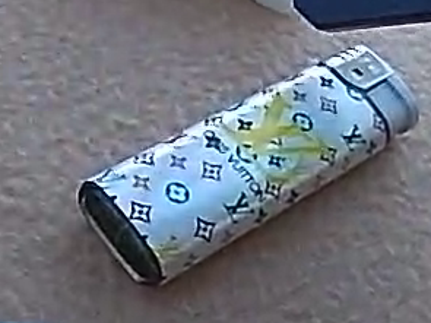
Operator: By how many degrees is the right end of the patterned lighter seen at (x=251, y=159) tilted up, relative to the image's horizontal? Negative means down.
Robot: 29
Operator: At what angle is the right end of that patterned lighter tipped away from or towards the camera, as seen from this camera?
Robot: 41 deg away
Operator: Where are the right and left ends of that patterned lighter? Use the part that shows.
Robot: (x=401, y=76) and (x=101, y=245)
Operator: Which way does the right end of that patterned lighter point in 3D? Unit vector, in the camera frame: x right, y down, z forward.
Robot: (0.70, -0.39, 0.60)
